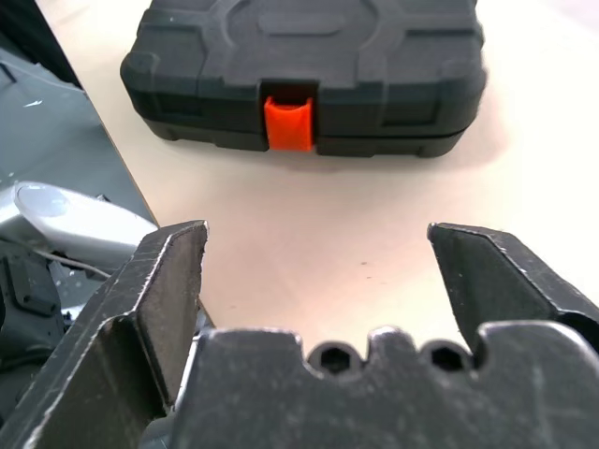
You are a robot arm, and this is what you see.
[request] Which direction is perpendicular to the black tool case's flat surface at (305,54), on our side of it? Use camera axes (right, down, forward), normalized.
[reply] x=-0.07, y=-0.44, z=-0.89
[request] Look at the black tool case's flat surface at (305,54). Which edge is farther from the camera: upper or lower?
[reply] the upper edge
